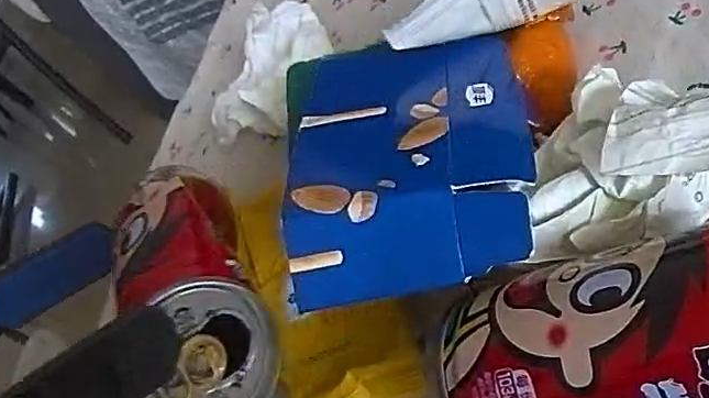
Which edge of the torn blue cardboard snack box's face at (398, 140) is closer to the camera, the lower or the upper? the lower edge
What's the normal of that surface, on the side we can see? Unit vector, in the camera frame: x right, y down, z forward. x=-0.21, y=-0.77, z=-0.61
